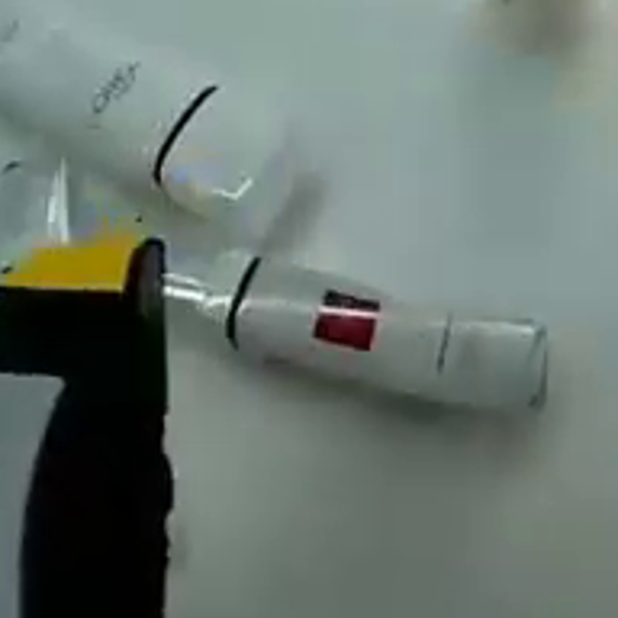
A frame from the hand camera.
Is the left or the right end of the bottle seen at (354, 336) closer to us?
the right end
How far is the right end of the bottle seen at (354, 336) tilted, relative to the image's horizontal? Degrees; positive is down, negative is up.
16
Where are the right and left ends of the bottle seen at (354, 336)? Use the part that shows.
(547, 380) and (168, 268)
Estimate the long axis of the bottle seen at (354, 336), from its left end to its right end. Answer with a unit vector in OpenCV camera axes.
(0.93, 0.28, -0.23)
